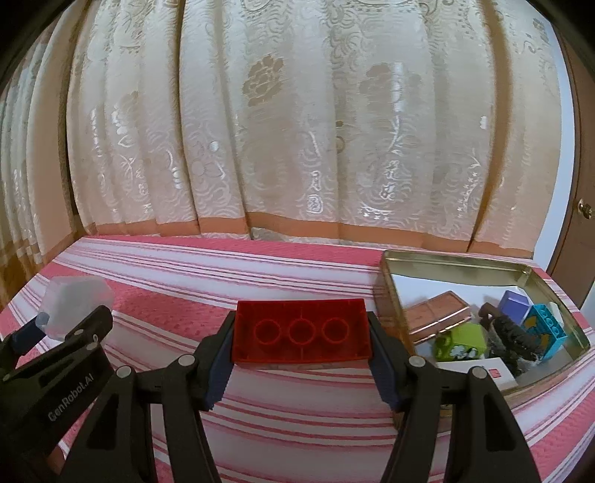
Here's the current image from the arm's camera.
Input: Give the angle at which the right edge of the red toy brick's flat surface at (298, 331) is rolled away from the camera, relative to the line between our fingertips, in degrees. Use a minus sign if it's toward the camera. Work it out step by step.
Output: Normal (right, down, forward): [-0.01, -0.65, -0.76]
Line between the fingertips: [1.00, 0.00, -0.01]
Result: 0
